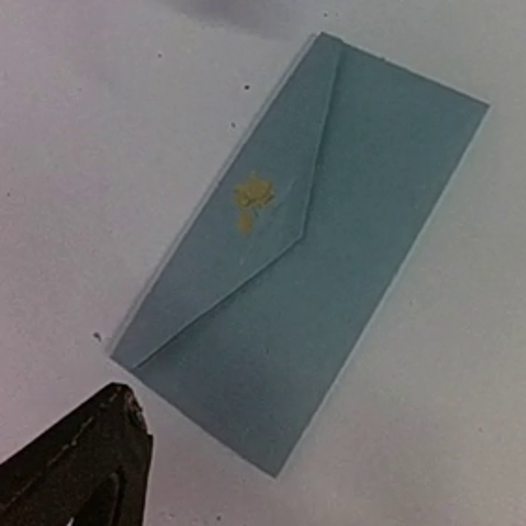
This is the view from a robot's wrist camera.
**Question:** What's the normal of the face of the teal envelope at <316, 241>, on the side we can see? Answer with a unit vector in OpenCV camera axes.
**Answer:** x=-0.33, y=-0.23, z=-0.92

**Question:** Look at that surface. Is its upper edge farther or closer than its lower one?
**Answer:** Farther.

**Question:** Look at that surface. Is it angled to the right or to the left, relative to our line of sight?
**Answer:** To the left.

